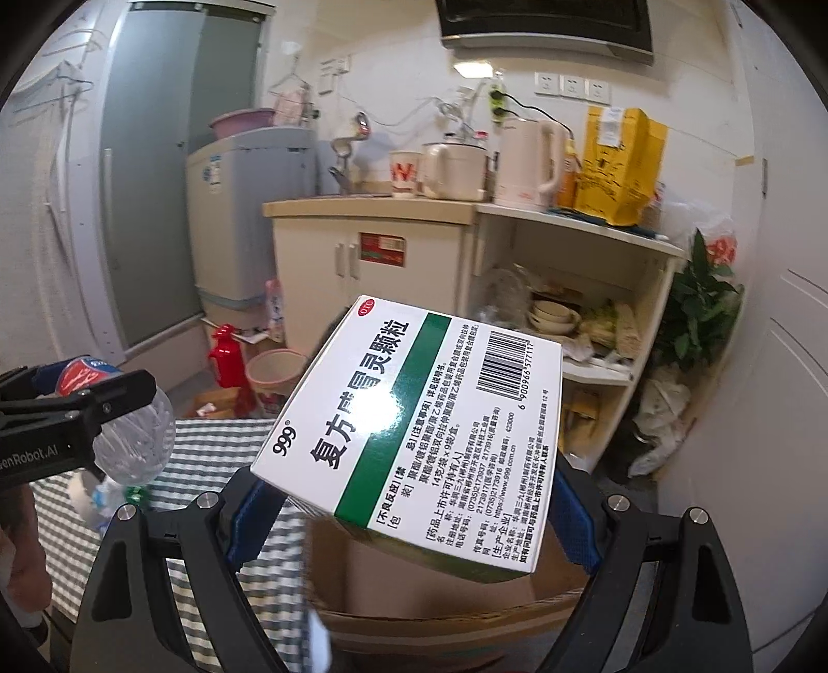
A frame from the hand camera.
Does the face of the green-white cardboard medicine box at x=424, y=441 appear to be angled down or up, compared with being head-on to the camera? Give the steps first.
Normal (right, down, forward): [0.04, -0.64, -0.77]
Result: Up
